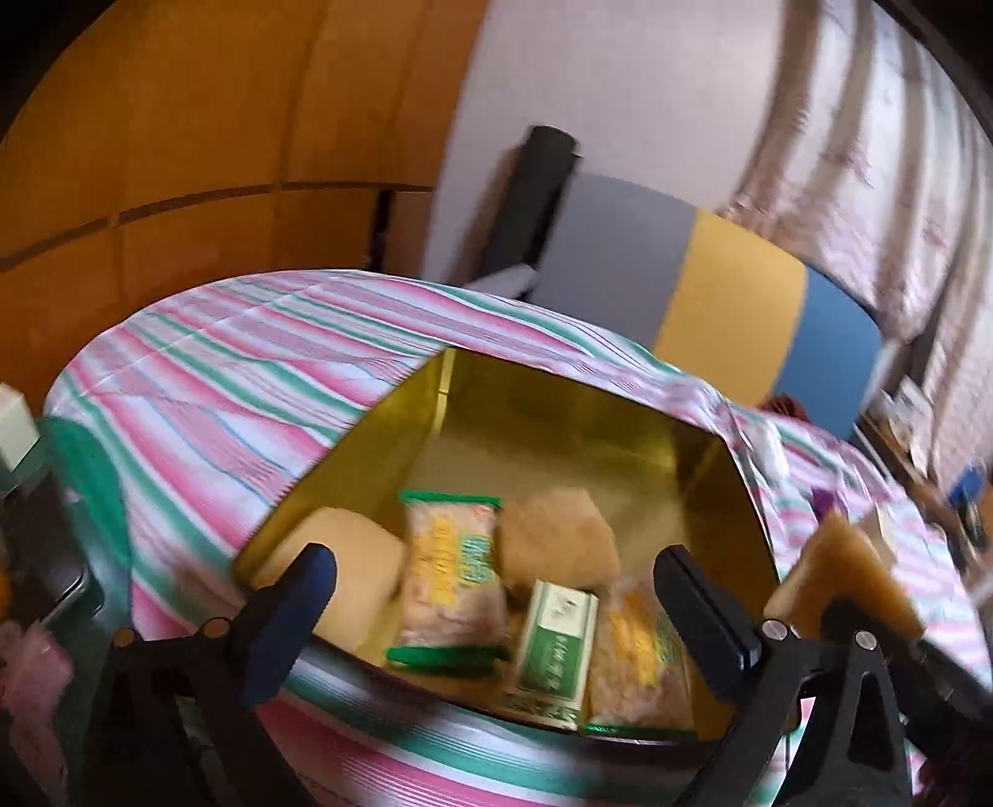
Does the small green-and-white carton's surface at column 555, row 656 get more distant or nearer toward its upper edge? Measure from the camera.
More distant.
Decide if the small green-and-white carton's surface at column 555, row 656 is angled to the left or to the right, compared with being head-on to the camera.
To the right.
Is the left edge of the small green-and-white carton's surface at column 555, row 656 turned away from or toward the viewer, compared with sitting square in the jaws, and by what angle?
8 degrees toward the viewer.
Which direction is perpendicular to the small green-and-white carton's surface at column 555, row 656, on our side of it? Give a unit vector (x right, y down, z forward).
(0.16, -0.86, -0.48)
